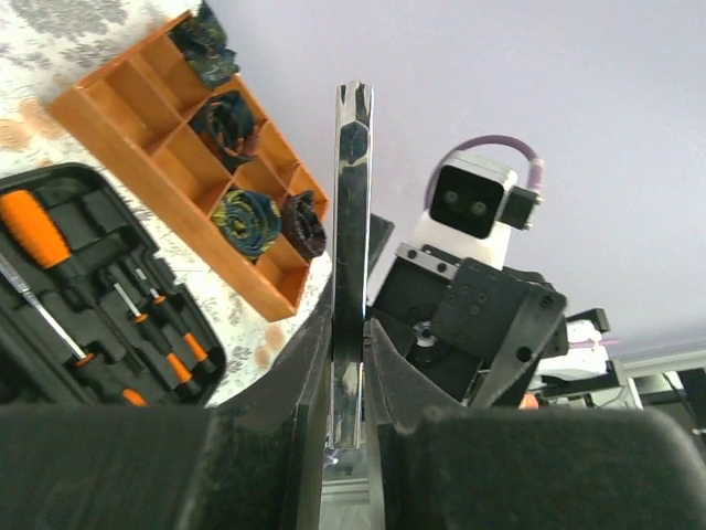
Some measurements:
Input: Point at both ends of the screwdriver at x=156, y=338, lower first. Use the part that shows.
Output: x=197, y=392 and x=114, y=283
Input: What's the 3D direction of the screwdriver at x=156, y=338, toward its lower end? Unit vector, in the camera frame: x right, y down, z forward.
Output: [0.47, 0.84, 0.29]
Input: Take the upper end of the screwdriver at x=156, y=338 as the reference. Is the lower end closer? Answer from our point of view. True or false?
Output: false
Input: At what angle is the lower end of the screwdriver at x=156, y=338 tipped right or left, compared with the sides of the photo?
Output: right by 38°
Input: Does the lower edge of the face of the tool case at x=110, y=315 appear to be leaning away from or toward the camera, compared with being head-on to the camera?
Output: toward
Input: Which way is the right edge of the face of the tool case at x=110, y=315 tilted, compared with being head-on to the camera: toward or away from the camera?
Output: away
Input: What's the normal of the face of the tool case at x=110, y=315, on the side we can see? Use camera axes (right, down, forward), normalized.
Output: [0.84, -0.32, -0.43]
